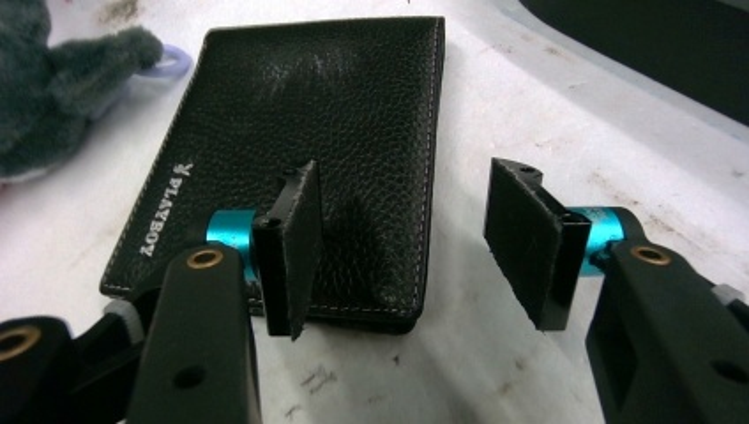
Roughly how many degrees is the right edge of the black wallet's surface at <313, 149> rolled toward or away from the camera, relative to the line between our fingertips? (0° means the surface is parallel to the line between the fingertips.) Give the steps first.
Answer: Normal (right, down, forward): [-0.17, -0.43, -0.89]
Line between the fingertips: [1.00, 0.01, 0.01]
Result: 10 deg toward
